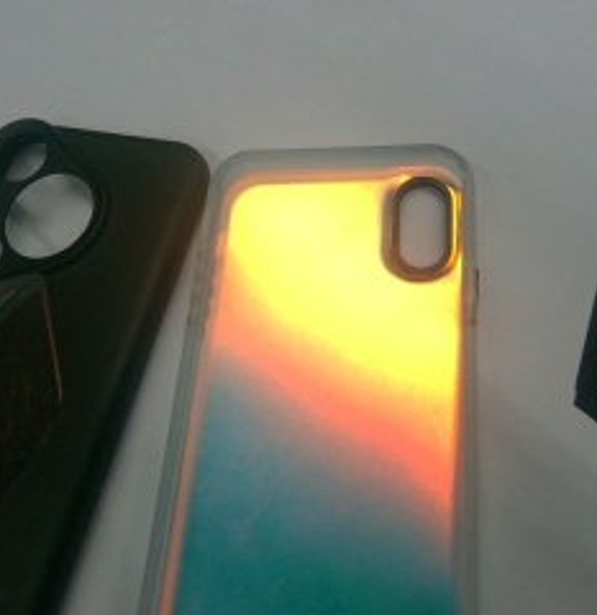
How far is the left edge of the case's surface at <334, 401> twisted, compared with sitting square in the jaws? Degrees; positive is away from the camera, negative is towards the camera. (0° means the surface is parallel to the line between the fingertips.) 10
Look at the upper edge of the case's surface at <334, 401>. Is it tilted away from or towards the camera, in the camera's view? Away.
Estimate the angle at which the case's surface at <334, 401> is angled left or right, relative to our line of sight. 4° left.
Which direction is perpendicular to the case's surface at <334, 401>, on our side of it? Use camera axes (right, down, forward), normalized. [-0.14, -0.36, -0.92]
